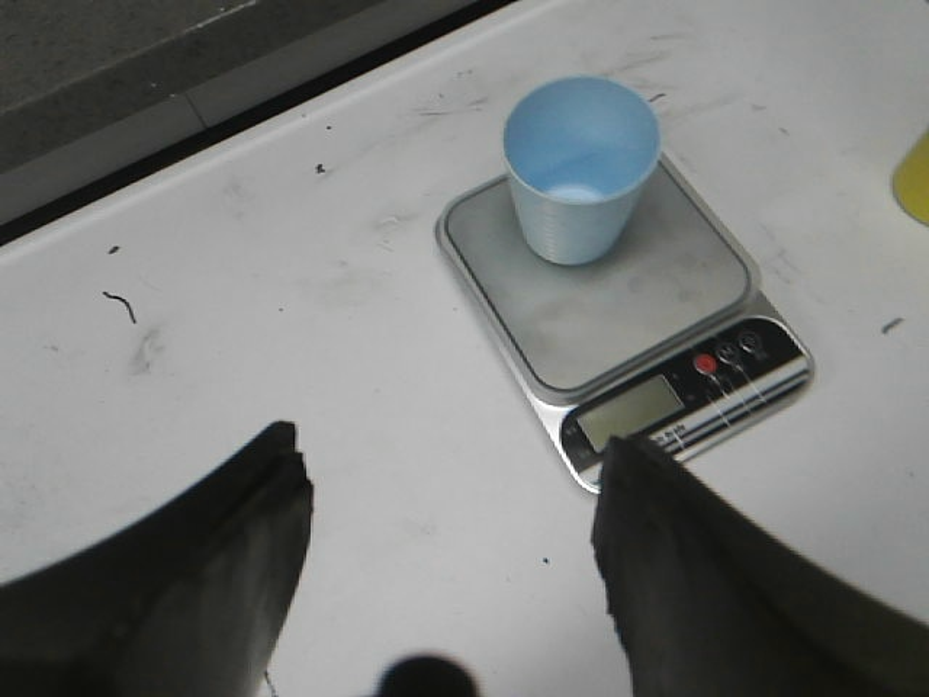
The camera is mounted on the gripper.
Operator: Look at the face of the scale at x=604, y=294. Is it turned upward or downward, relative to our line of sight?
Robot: up
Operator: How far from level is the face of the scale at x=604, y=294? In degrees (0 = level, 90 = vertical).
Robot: 2 deg
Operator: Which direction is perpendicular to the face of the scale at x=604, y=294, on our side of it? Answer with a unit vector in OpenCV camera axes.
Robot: (-0.08, -0.35, -0.93)
